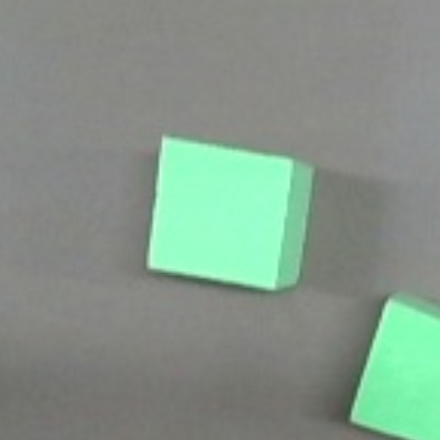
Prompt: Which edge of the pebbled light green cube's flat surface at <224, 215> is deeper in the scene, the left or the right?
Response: left

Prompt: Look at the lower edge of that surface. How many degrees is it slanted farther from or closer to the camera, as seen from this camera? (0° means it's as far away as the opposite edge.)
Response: farther by 2°

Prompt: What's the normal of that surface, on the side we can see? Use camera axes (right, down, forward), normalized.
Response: [-0.25, 0.03, -0.97]

